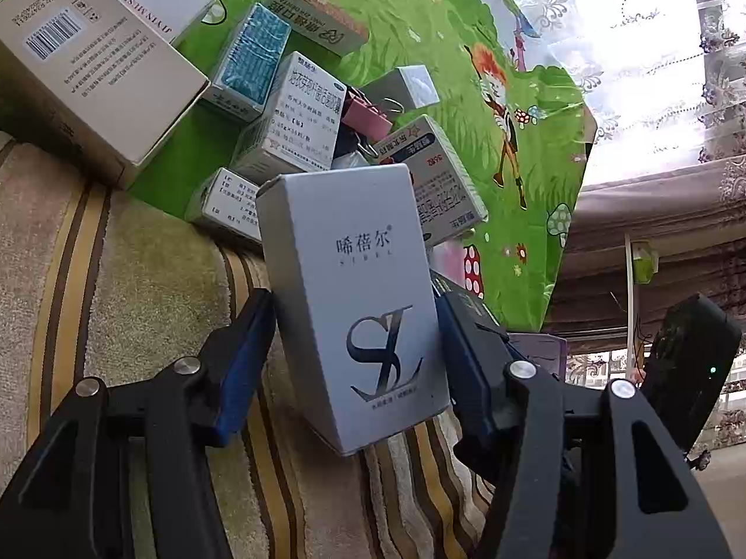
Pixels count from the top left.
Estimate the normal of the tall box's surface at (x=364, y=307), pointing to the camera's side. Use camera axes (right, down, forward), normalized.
(0.48, 0.02, -0.88)

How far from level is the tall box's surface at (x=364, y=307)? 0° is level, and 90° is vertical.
18°

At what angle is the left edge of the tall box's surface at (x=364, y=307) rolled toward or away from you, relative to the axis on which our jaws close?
25° toward

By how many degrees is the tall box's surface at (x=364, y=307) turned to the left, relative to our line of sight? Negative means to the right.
-27

